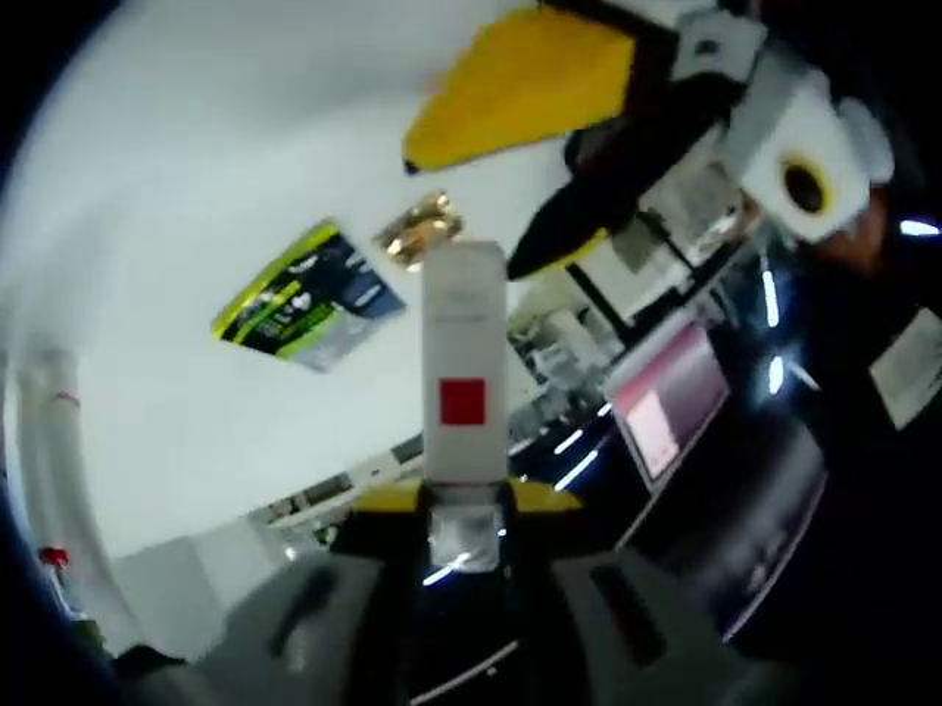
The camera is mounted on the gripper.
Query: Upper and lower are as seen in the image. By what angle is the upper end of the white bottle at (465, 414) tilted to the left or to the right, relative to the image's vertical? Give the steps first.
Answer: Ends: upper (462, 241); lower (470, 585)
Result: 1° left
